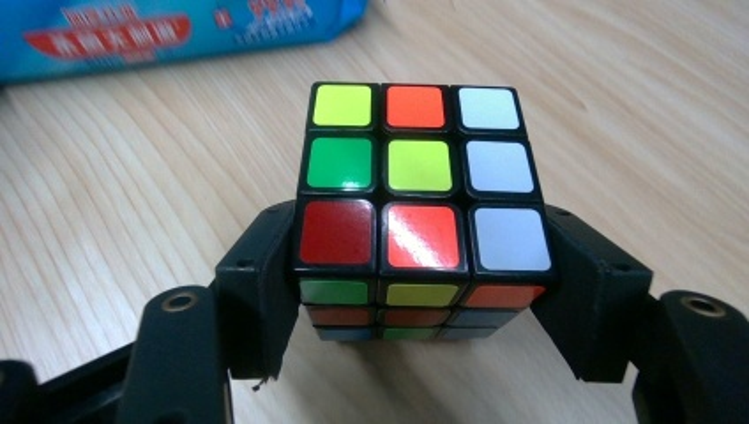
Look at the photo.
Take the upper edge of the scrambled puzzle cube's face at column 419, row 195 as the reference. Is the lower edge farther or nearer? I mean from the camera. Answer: Nearer.
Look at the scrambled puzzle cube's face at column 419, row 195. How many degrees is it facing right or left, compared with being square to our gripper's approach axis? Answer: 1° right.
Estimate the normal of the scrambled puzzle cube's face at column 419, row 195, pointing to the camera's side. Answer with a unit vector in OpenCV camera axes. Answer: x=0.02, y=-0.43, z=-0.90
